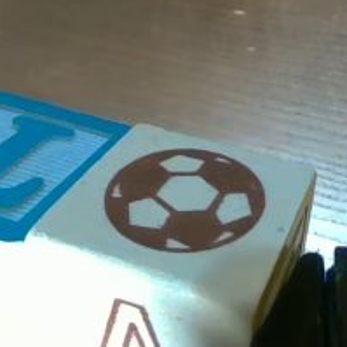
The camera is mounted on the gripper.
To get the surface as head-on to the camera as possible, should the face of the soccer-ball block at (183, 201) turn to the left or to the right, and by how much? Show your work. Normal (right, down, forward): x=0.00, y=-0.78, z=-0.62
Result: 0°
